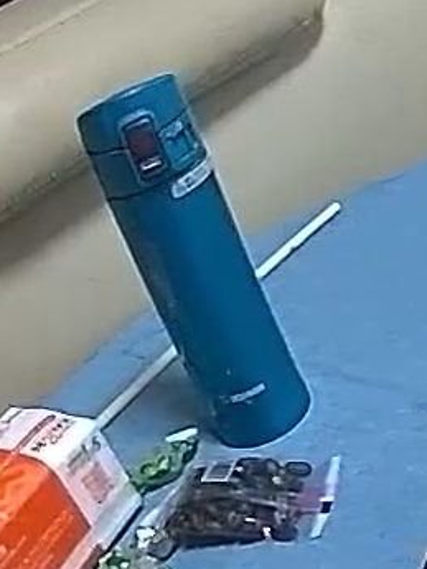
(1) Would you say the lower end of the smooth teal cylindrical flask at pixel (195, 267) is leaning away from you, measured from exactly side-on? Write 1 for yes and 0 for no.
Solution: 1
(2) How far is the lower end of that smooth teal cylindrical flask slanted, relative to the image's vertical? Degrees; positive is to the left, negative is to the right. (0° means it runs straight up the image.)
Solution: -23
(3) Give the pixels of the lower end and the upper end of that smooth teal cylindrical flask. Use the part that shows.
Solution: (275, 441) and (123, 89)
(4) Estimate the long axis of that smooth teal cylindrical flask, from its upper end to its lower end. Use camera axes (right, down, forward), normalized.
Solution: x=0.38, y=0.83, z=0.41
